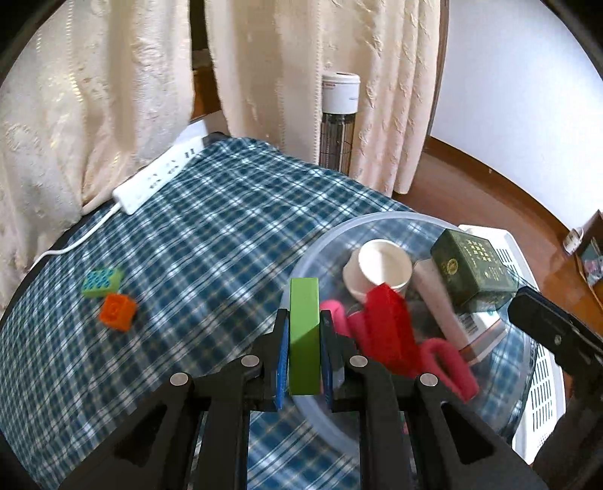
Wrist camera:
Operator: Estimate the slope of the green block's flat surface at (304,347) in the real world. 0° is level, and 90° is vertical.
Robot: 11 deg.
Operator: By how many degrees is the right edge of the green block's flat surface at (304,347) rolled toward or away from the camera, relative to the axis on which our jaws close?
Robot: 2 deg toward.
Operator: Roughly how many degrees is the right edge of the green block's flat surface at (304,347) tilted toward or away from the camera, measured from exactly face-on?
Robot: 1 deg toward.
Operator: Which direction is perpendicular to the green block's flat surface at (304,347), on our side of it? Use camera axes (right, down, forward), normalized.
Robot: [-0.02, -0.49, -0.87]
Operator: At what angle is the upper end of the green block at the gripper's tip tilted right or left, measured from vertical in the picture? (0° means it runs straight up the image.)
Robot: 0 deg.
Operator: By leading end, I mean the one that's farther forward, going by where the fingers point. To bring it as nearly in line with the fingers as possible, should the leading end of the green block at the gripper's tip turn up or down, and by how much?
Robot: Turn it 48 deg down.
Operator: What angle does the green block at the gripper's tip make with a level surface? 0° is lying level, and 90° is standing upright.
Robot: 11 deg.
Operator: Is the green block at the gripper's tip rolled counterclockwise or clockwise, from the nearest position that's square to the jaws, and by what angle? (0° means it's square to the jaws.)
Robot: 0 deg.
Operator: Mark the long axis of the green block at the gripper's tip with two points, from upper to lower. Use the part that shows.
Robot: (304,277) and (305,395)
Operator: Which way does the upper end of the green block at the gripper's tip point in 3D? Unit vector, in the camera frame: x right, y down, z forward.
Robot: [0.00, -0.87, 0.49]
